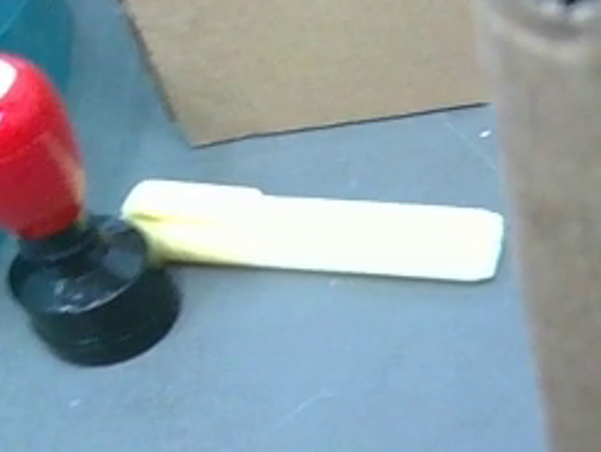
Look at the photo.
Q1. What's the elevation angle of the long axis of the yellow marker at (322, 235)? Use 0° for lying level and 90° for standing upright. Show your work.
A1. Ends: right (501, 248); left (123, 221)
Axis, left to right (right, down, forward): x=0.93, y=0.03, z=-0.38
Up: x=-0.28, y=-0.74, z=-0.61
Result: 3 degrees.

